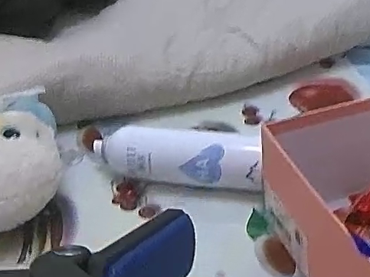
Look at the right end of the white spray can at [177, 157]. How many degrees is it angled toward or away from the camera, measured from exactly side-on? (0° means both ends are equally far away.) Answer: 17° toward the camera
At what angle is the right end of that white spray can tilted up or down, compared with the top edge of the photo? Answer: 6° down
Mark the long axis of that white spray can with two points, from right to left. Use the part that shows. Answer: [263, 166] and [91, 146]
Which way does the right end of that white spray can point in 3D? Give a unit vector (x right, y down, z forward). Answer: [0.96, 0.09, -0.28]
